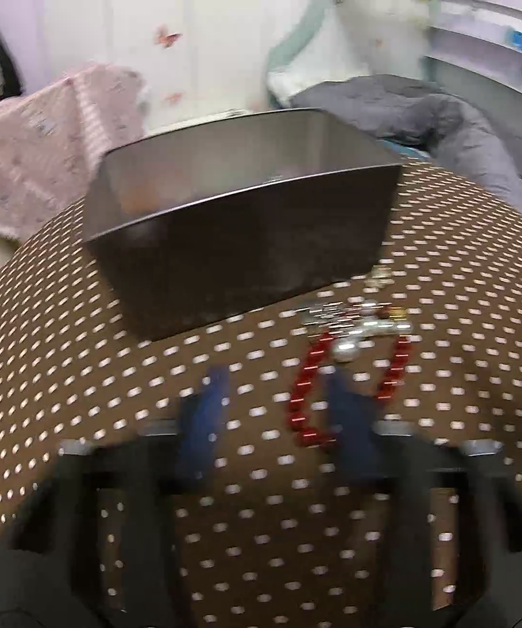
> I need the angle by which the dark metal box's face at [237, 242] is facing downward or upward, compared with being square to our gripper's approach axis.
downward by 36°
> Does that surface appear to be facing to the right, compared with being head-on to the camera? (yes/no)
yes
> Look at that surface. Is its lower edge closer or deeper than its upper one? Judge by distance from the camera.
deeper
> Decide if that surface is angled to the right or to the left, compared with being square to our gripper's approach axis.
to the right
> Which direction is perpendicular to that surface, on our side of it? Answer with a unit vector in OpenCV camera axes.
x=0.33, y=0.76, z=-0.56
